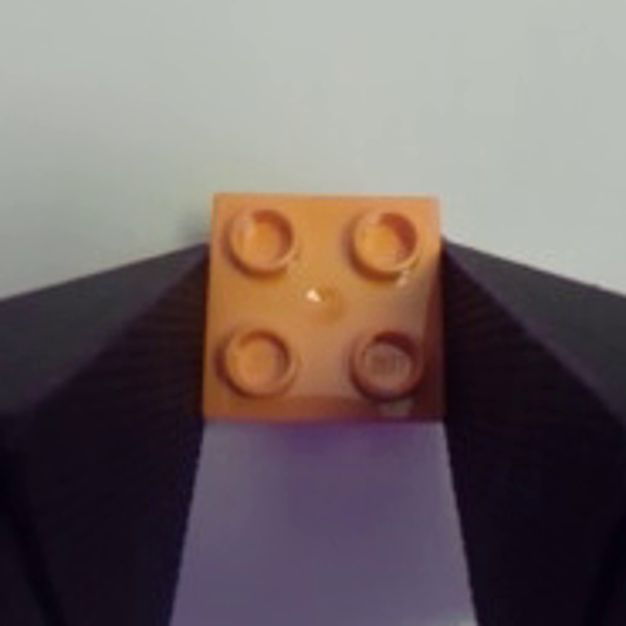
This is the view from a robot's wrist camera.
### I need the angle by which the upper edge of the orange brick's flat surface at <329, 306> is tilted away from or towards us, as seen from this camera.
2° away.

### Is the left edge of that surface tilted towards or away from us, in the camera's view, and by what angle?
2° towards.

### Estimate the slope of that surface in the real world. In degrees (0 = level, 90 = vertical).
9°.

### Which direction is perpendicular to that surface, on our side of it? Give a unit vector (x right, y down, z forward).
(0.01, -0.03, -1.00)

